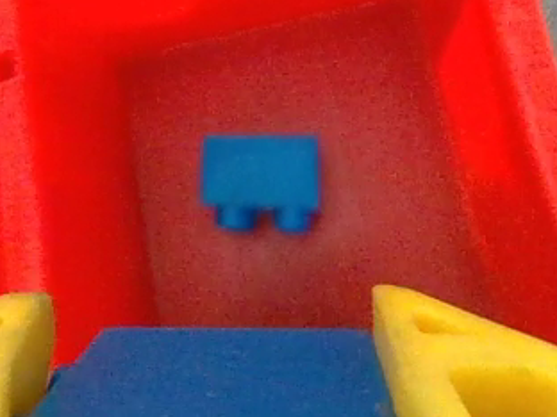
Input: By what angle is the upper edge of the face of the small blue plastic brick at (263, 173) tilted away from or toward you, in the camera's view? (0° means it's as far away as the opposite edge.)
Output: 6° away
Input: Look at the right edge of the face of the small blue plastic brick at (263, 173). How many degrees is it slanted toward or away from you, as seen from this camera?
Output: 7° toward
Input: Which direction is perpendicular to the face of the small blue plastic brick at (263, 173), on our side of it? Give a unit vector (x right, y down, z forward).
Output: x=-0.10, y=-0.05, z=-0.99
